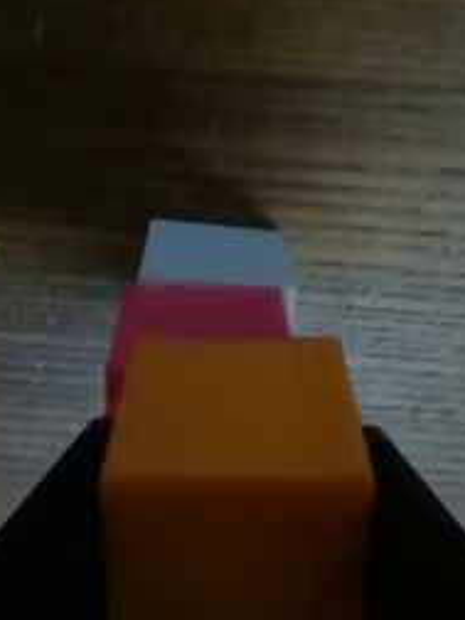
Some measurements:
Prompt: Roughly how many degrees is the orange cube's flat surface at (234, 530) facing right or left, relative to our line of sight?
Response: 2 degrees right

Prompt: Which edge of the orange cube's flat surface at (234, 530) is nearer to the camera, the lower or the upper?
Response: the upper edge

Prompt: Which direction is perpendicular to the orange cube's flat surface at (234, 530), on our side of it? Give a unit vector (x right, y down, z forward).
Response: (0.02, 0.34, -0.94)

